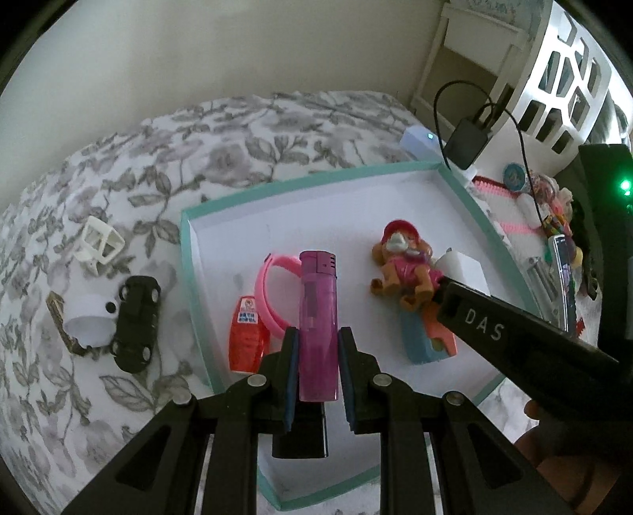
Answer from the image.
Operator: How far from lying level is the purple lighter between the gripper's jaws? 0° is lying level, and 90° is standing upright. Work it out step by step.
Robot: Ends: upper 319,250; lower 319,401
Axis, lower to upper (right, down, forward): x=0.00, y=-0.92, z=0.40
Up: x=0.11, y=-0.49, z=-0.86
Result: 6°.
